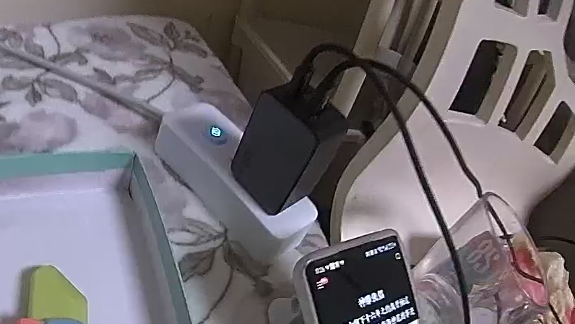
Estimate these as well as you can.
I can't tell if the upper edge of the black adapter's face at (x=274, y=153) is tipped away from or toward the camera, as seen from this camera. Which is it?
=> toward the camera
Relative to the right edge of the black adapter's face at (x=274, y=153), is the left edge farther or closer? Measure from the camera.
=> farther
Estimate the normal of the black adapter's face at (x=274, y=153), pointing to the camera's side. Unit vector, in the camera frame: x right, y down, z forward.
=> [-0.58, 0.31, -0.76]
